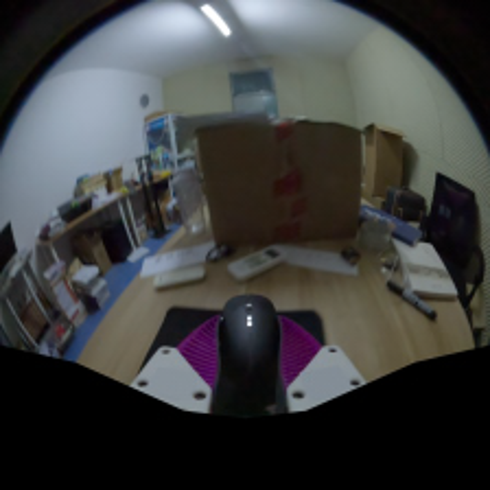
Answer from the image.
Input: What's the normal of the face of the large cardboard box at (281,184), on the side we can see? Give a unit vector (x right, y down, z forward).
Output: x=-0.02, y=0.48, z=-0.88
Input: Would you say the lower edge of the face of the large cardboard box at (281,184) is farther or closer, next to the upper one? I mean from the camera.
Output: Farther
